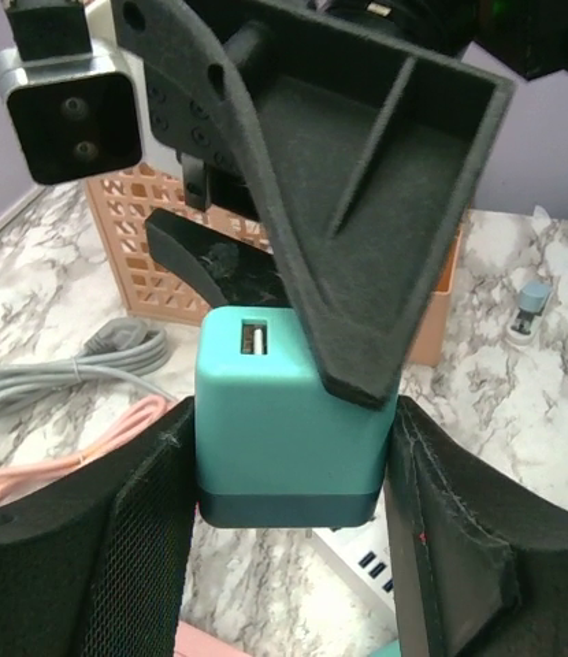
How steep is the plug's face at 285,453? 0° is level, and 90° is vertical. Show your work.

Normal (right, down, forward): (-0.05, 0.51, -0.86)
Up: (-0.08, -0.72, -0.69)
Result: 77°.

